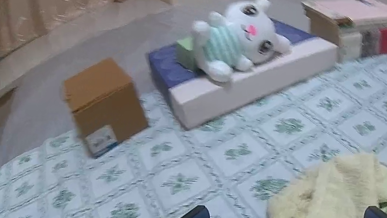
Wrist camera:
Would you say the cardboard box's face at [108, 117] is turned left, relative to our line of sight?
nope

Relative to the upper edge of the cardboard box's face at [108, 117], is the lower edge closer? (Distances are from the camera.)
nope

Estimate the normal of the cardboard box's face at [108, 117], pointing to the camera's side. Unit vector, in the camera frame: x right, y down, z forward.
(0.48, 0.35, -0.80)

